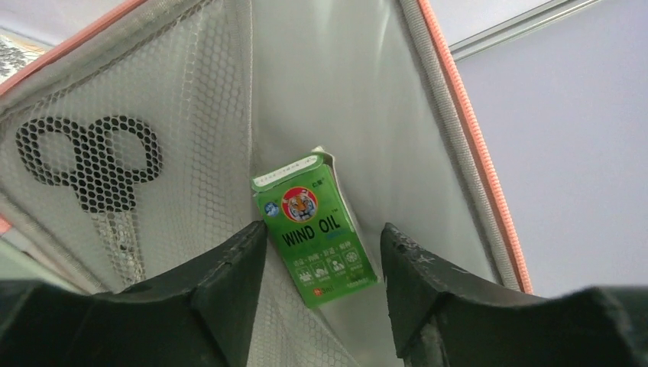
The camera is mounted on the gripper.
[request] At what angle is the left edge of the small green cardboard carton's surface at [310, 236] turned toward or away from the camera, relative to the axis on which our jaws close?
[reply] 5 degrees away
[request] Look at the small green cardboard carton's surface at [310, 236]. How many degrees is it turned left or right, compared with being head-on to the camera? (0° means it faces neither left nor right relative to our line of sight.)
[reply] 8 degrees left
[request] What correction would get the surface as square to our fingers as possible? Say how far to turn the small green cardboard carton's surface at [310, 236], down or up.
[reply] turn it 34 degrees down
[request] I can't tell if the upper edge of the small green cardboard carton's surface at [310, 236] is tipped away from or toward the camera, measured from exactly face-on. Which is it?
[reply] toward
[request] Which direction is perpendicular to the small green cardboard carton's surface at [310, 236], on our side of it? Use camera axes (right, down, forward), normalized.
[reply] [-0.08, 0.26, -0.96]
